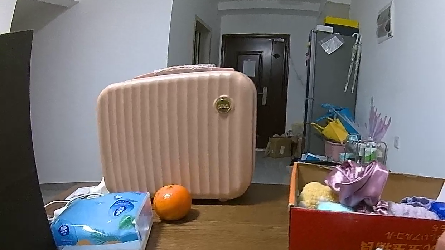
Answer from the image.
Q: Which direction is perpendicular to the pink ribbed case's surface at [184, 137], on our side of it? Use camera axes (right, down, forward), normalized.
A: (-0.17, 0.09, -0.98)
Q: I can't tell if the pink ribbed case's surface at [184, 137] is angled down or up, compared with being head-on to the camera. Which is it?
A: down
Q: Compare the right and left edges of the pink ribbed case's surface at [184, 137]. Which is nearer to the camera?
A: the right edge
